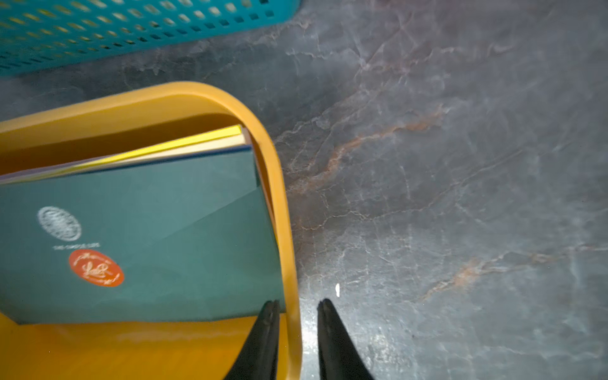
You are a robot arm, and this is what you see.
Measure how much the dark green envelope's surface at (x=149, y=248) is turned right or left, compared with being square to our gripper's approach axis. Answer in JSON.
{"direction": "left", "degrees": 2}

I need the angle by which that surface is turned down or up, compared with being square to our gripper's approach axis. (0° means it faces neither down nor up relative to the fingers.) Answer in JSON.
{"direction": "none", "degrees": 0}

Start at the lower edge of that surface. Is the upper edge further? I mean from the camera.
No.

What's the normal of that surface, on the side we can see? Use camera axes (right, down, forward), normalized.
(-0.02, 0.44, -0.90)

